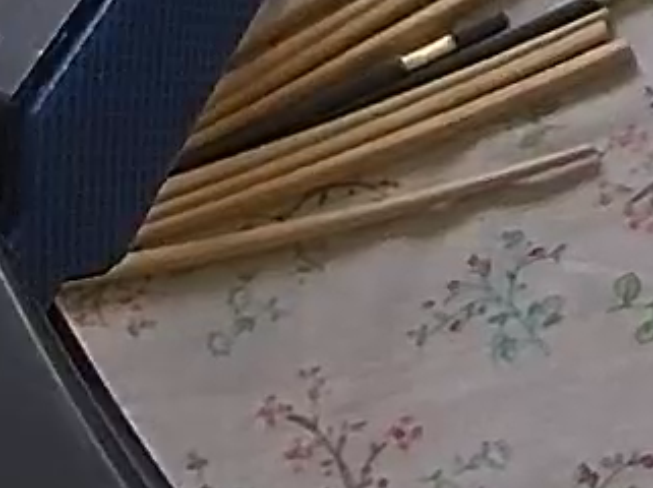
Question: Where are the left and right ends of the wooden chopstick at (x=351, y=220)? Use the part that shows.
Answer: (x=99, y=268) and (x=600, y=151)

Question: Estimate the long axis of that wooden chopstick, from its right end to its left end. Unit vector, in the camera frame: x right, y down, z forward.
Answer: [-0.92, 0.27, 0.26]

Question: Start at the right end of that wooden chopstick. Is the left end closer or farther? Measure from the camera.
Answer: farther

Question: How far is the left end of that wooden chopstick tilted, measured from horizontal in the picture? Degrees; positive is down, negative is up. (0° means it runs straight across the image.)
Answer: 13

